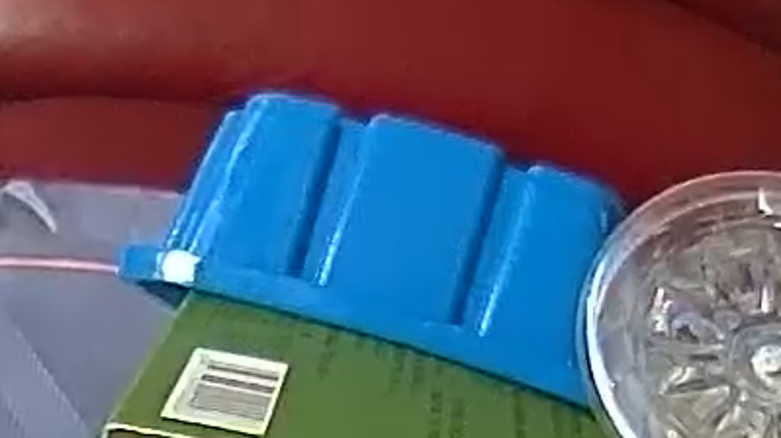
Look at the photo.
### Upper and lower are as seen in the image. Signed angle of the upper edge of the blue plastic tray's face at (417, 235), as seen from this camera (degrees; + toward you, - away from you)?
-20

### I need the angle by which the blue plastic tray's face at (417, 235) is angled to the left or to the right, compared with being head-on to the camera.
right by 4°

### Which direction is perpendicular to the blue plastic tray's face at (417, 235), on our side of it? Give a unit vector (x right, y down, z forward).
x=0.05, y=-0.35, z=-0.93

